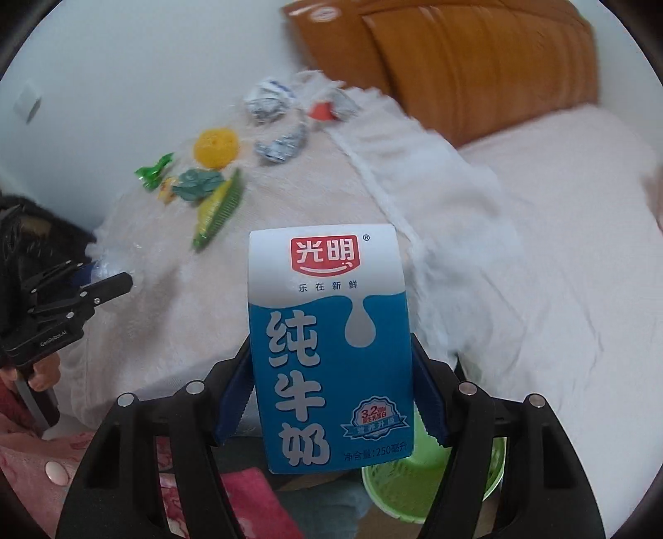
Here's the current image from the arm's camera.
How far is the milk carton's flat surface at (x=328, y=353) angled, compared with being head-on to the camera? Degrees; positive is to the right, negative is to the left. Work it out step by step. Normal (right, down, forward): [0.07, -0.21, -0.97]
Result: 4
